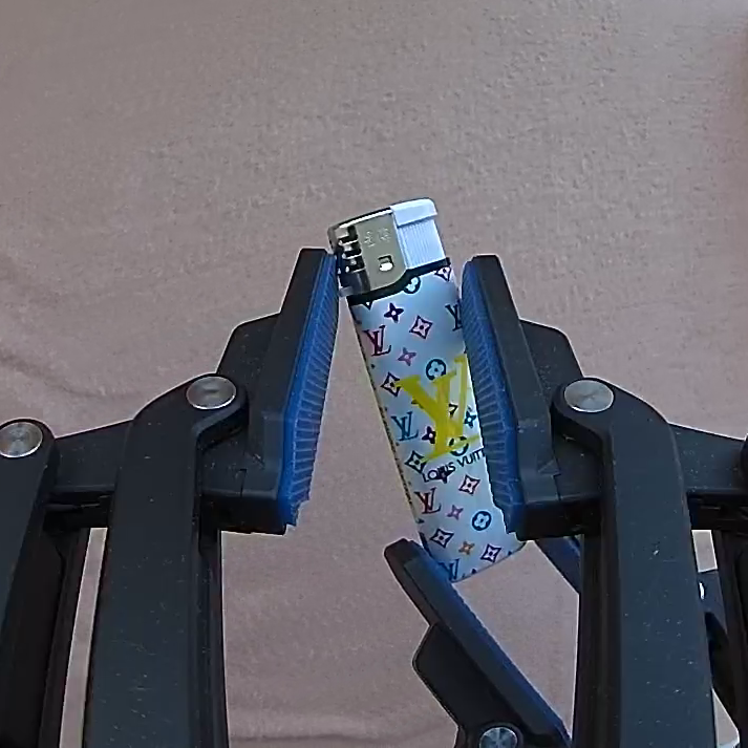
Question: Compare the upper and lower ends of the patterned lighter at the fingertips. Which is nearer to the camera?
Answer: The upper end

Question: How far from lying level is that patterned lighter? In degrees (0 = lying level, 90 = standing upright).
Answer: 11°

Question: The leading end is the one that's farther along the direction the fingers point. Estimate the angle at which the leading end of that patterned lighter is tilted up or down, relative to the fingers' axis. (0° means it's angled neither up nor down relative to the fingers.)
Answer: Up by 63°

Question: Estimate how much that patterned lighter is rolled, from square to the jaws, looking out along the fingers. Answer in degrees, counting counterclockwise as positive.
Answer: 14

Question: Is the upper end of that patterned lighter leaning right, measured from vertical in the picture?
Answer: No

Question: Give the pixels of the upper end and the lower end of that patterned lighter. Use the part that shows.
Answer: (385,206) and (468,578)

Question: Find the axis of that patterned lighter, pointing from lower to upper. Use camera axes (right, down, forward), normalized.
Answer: (-0.21, -0.96, -0.21)

